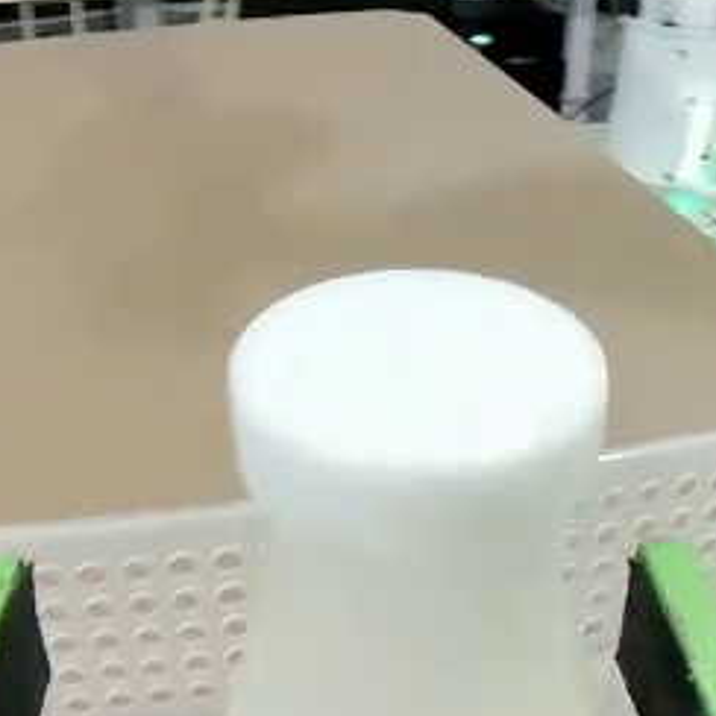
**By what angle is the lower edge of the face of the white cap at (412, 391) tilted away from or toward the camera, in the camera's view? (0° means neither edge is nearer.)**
55° toward

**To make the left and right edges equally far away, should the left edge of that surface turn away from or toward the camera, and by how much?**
Turn it 3° away from the camera

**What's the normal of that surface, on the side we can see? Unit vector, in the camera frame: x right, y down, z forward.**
[0.00, -0.84, -0.55]

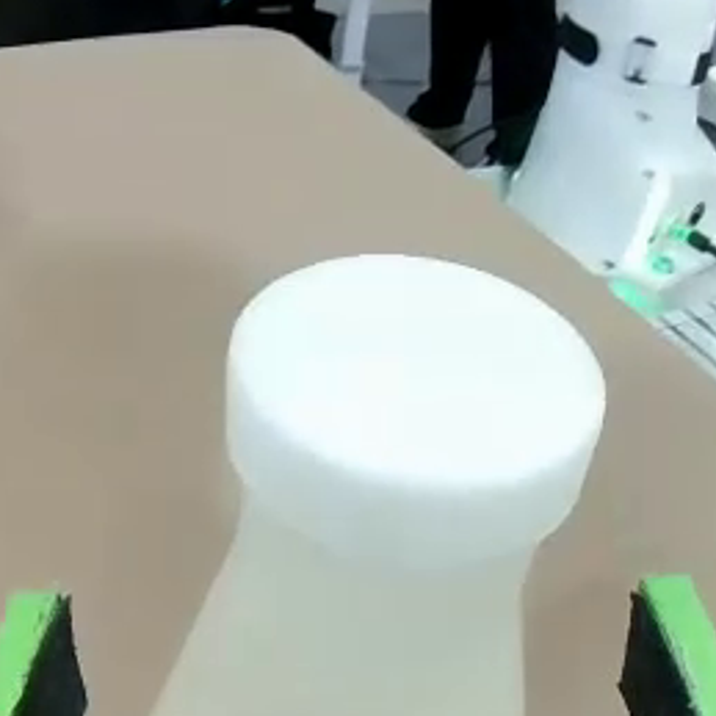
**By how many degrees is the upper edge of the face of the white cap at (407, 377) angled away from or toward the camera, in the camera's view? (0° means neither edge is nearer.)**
53° away

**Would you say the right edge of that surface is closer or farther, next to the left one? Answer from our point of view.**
Farther

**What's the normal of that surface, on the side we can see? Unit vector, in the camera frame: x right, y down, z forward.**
[0.13, -0.80, -0.59]

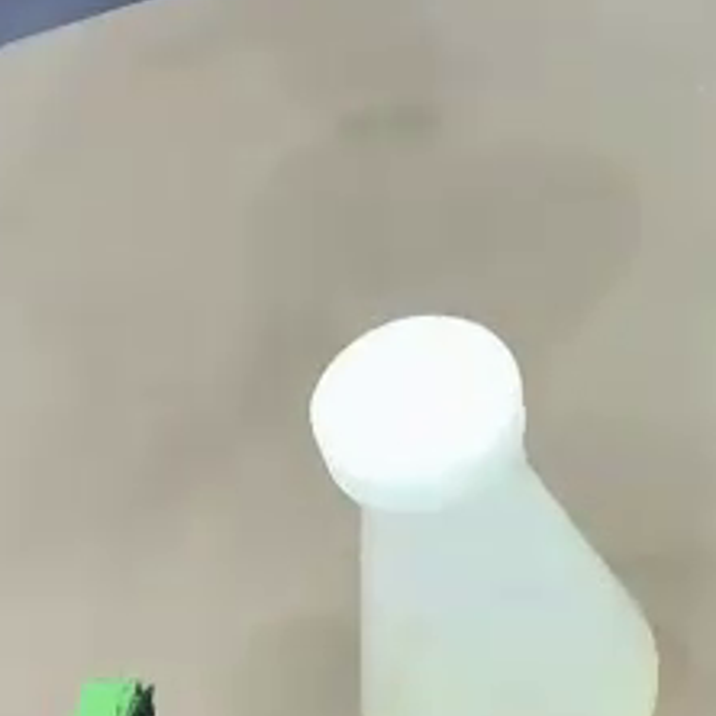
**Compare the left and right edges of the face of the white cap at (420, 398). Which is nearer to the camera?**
Right

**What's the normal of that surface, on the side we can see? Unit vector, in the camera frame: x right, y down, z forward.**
[-0.23, -0.69, -0.69]

